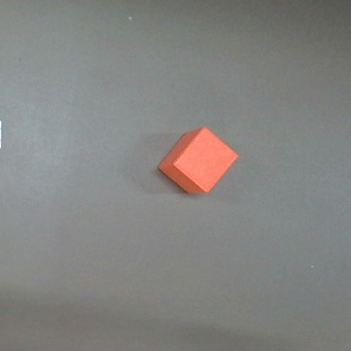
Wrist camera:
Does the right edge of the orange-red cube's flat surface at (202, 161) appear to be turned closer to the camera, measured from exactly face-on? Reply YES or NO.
NO
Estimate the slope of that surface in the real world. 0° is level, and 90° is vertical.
1°
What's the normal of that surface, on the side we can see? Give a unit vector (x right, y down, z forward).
x=0.34, y=-0.02, z=-0.94
